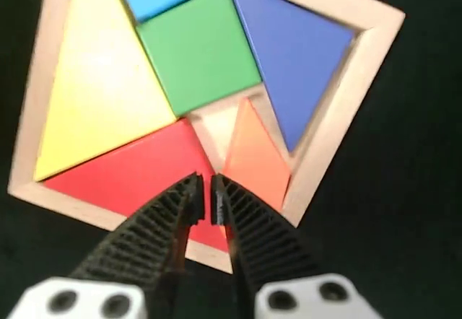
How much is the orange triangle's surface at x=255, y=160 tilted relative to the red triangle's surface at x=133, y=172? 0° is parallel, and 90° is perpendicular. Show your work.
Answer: Normal (right, down, forward): x=-0.06, y=0.35, z=-0.94
Other normal: x=-0.05, y=0.36, z=-0.93
Result: 1°
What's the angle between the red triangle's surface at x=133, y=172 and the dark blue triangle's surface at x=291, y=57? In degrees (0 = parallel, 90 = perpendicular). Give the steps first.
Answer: Normal (right, down, forward): x=-0.05, y=0.36, z=-0.93
Other normal: x=-0.06, y=0.36, z=-0.93
Result: 1°
